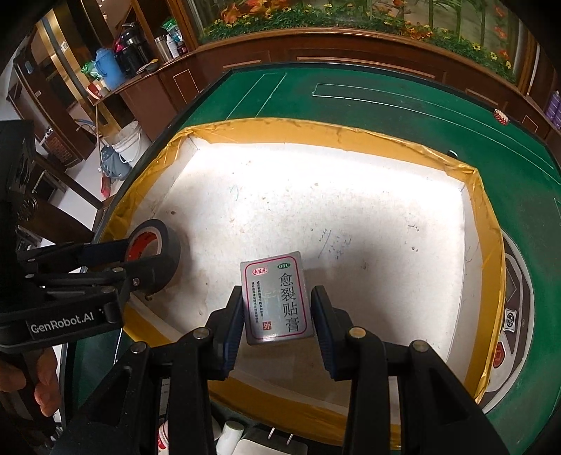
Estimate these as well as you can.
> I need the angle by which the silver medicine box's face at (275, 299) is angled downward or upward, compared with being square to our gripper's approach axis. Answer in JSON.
{"direction": "up", "degrees": 39}
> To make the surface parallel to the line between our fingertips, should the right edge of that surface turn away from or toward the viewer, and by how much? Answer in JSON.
{"turn": "away", "degrees": 14}
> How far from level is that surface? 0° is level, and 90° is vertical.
2°
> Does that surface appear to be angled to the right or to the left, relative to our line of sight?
Left
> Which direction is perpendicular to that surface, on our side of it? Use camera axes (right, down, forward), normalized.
x=-0.23, y=-0.43, z=-0.87
